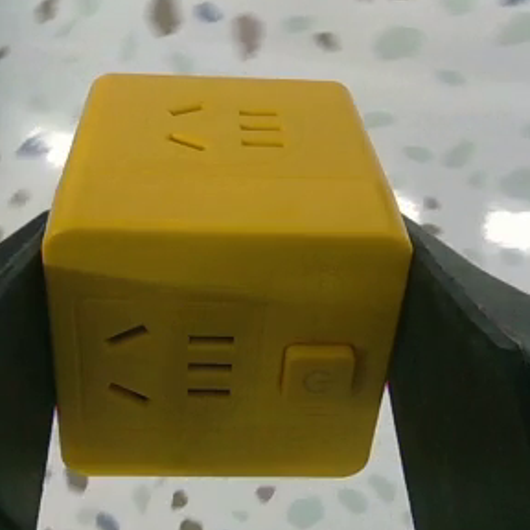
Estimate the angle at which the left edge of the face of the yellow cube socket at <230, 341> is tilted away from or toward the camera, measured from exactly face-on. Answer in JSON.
{"direction": "toward", "degrees": 2}

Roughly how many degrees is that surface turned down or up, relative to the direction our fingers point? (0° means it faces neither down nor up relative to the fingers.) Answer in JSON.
{"direction": "up", "degrees": 26}

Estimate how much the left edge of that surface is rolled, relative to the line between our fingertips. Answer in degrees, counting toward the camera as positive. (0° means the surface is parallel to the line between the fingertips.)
2

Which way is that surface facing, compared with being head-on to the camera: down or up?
Down.

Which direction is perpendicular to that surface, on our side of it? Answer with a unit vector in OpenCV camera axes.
[0.07, 0.56, -0.83]

